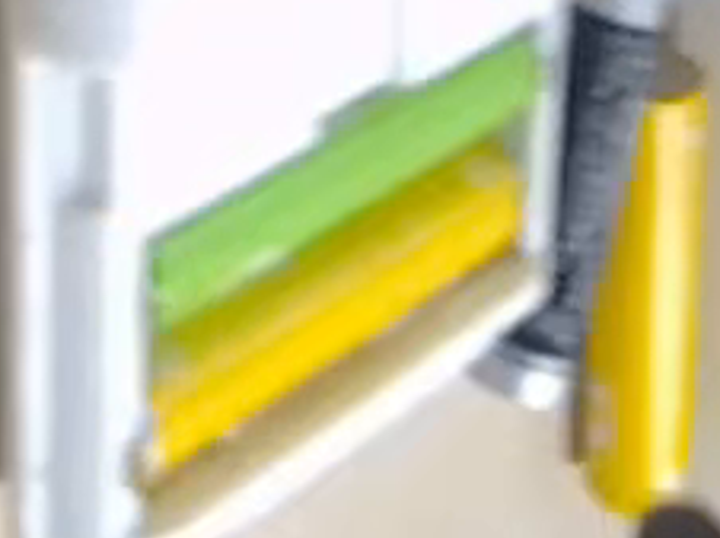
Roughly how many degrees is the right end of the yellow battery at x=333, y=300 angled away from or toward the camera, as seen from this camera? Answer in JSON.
{"direction": "away", "degrees": 42}
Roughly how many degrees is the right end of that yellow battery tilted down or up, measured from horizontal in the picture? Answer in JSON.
{"direction": "up", "degrees": 33}
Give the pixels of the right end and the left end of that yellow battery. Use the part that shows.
x=523, y=176 and x=137, y=427
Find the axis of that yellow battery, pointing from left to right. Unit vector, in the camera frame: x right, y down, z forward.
[0.64, -0.37, 0.68]
